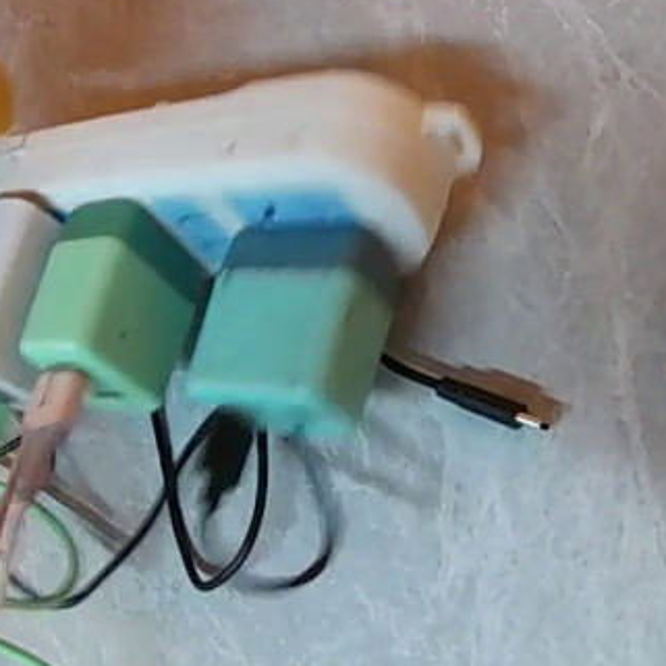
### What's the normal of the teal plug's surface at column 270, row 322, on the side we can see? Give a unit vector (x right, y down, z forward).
(-0.44, -0.33, -0.83)

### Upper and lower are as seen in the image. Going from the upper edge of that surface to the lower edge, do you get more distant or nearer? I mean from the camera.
nearer

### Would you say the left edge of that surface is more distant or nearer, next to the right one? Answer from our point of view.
more distant

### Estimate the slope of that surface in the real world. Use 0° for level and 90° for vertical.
5 deg

